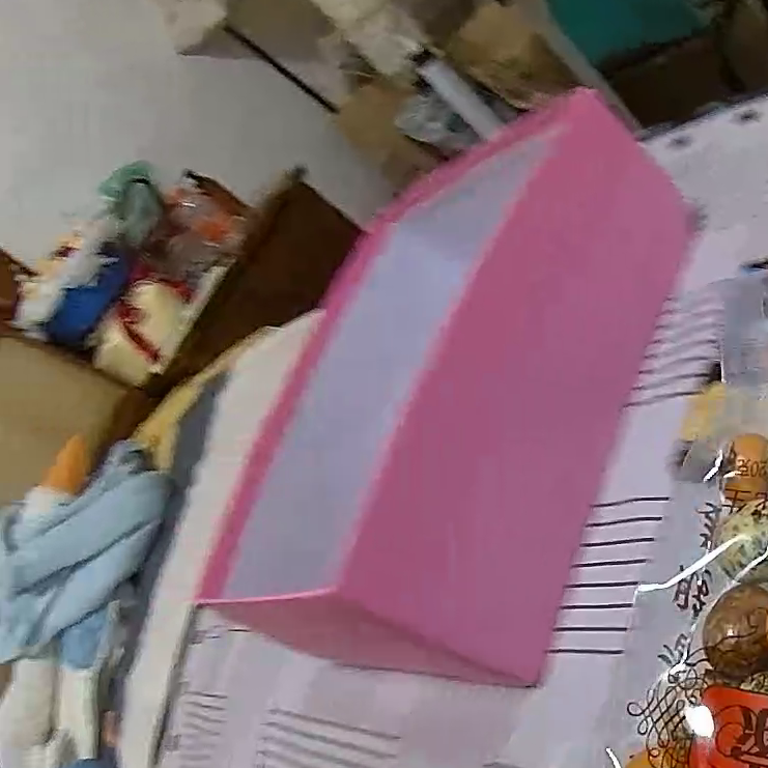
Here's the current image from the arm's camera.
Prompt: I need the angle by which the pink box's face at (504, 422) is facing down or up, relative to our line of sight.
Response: Up by 11 deg.

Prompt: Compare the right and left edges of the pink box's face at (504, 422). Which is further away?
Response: Right.

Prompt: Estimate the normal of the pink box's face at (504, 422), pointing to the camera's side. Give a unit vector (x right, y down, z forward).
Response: x=0.49, y=-0.20, z=-0.85

